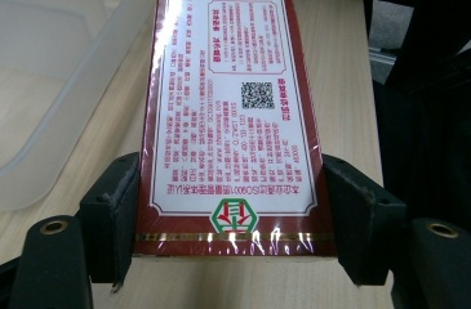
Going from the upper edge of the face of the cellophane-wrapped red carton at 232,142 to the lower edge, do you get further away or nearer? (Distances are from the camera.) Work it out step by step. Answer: Normal (right, down, forward): [0.10, -0.39, -0.92]
Result: Nearer
